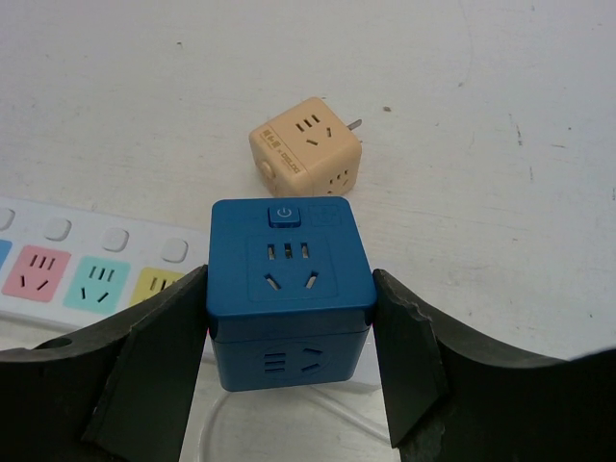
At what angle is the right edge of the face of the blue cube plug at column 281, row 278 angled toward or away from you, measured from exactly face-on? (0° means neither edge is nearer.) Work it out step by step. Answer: Normal (right, down, forward): [0.07, -0.69, -0.72]
Result: away by 1°
